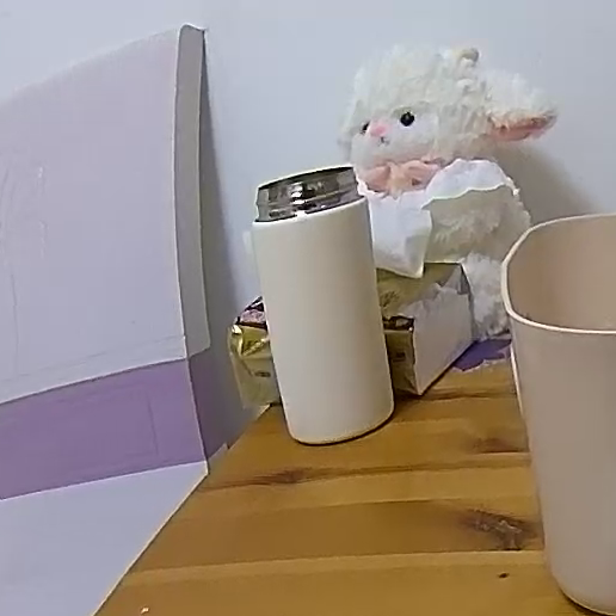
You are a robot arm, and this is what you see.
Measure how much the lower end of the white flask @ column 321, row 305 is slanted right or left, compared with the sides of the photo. right by 11 degrees
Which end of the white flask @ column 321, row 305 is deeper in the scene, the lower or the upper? the lower end
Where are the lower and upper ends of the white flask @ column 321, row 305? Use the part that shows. column 349, row 437 and column 299, row 174
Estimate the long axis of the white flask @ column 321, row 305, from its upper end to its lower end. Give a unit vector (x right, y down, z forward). (0.23, 0.94, 0.25)
